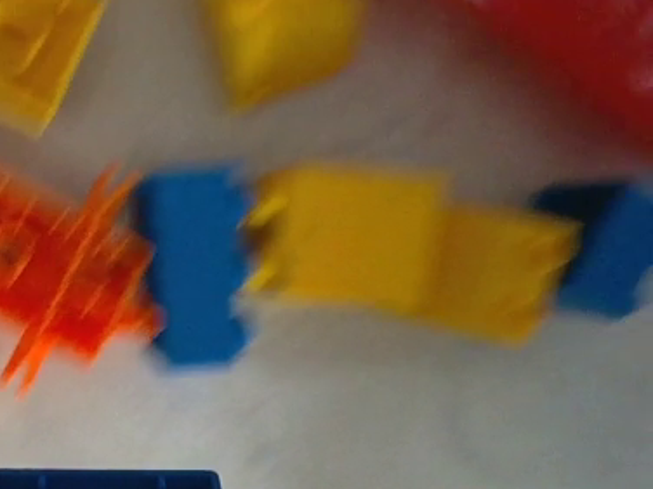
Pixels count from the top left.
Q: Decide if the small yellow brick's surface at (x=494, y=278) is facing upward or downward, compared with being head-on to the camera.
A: downward
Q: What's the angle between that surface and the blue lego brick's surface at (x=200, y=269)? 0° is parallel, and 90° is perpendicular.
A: 4°
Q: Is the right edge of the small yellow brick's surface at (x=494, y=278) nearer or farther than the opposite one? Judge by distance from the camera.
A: farther
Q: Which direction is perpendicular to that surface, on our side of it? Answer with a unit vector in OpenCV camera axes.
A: x=0.32, y=0.07, z=-0.94
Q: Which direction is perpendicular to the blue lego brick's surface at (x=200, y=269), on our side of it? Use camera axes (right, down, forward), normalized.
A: x=0.36, y=0.03, z=-0.93
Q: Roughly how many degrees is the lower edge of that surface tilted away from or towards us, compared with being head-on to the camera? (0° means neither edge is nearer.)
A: 3° away from us
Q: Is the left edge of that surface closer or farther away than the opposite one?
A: closer
